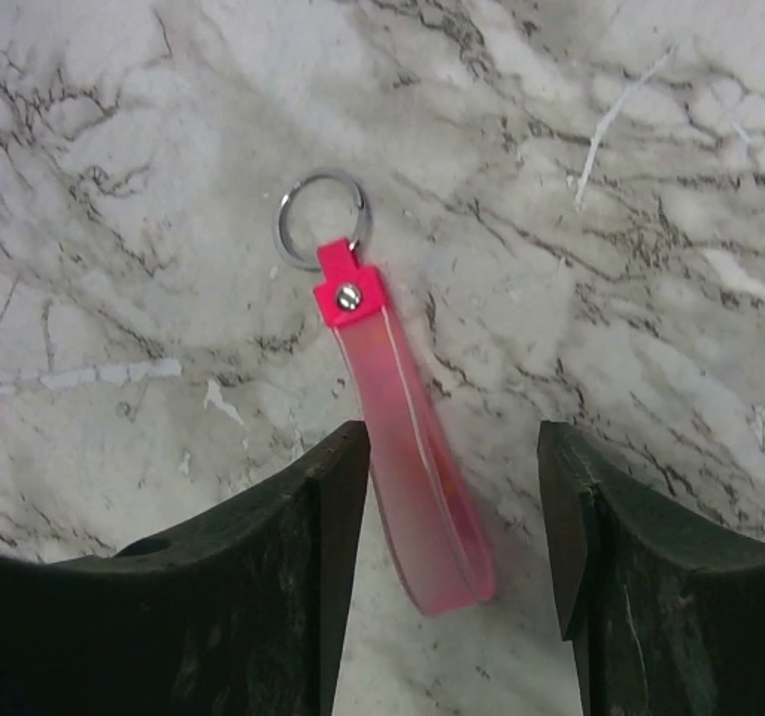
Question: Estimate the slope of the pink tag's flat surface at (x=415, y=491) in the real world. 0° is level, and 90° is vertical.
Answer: 2 degrees

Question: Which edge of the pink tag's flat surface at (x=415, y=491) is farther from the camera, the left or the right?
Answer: The left edge

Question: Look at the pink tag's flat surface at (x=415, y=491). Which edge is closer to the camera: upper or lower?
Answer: The upper edge

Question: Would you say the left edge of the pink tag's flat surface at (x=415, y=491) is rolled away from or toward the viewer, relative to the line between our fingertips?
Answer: Away from the viewer

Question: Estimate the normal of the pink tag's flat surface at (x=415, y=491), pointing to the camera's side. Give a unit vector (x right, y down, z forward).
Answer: (-0.46, 0.07, -0.88)

